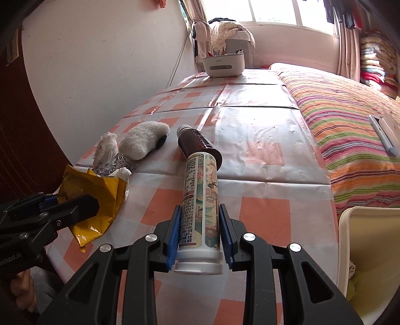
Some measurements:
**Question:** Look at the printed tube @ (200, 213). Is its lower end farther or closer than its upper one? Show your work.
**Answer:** Ends: lower (198, 275); upper (201, 151)
Axis, upper to lower (right, down, forward): [-0.02, 0.72, -0.70]
Result: closer

